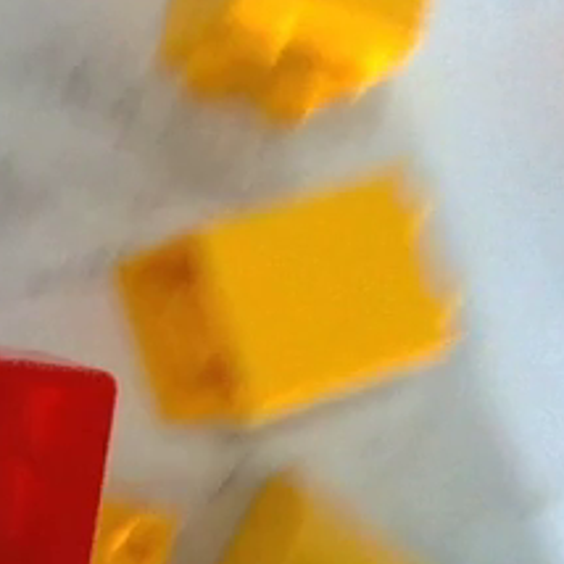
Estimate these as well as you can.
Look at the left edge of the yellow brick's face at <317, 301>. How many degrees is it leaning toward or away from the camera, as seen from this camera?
toward by 36°
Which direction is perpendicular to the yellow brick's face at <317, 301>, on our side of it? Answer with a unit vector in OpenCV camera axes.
x=0.56, y=-0.17, z=-0.81
